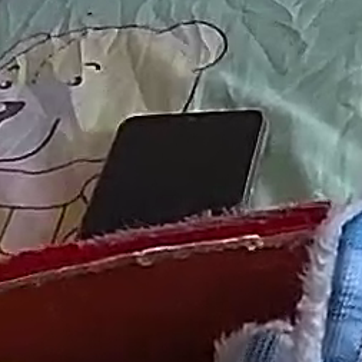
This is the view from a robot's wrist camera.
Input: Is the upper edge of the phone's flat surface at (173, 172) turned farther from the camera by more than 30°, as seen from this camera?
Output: yes
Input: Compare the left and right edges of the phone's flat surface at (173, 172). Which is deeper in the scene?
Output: the left edge
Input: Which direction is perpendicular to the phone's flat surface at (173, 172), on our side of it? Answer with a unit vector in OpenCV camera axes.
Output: (-0.22, -0.75, -0.62)
